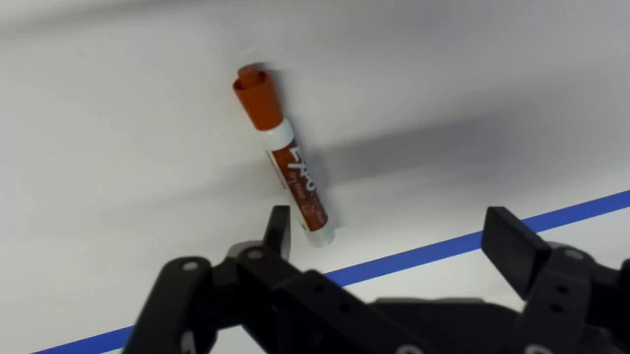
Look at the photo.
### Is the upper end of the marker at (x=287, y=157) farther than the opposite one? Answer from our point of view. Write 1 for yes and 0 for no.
0

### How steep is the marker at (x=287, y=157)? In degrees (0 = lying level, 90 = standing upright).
0°

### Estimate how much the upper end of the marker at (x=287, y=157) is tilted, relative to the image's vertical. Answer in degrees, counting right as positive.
-25

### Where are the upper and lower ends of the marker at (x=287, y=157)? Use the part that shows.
(x=245, y=66) and (x=326, y=245)

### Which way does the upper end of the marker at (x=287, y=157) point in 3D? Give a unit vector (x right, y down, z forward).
(-0.30, -0.72, -0.62)

